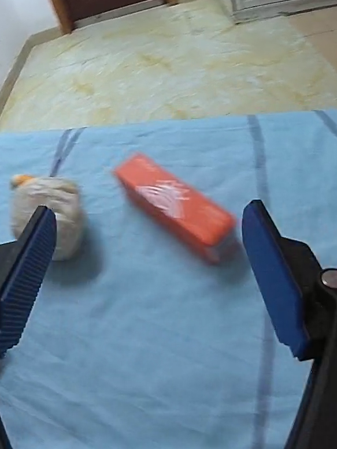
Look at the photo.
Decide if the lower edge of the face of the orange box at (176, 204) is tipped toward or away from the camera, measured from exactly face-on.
Toward.
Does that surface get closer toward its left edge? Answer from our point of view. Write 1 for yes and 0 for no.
0
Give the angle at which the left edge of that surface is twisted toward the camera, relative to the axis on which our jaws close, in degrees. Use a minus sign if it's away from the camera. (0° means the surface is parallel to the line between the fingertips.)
-16
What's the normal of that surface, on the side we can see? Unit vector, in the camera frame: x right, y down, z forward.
(-0.23, -0.53, -0.82)
